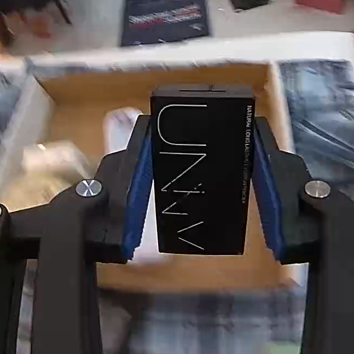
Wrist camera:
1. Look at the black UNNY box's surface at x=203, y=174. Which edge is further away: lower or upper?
lower
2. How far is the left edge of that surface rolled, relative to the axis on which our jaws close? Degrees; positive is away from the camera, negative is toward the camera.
3
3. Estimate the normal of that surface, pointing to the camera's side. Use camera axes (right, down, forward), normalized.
(-0.11, 0.46, -0.88)
